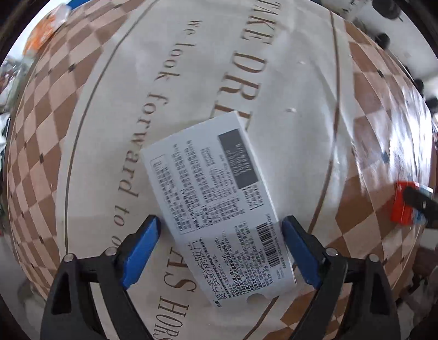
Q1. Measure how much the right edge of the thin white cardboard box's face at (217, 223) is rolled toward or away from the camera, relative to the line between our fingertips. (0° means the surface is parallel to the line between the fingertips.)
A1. 2 degrees toward the camera.

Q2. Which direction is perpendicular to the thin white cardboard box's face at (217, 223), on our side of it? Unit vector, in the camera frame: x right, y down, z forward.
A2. (-0.03, 0.02, -1.00)

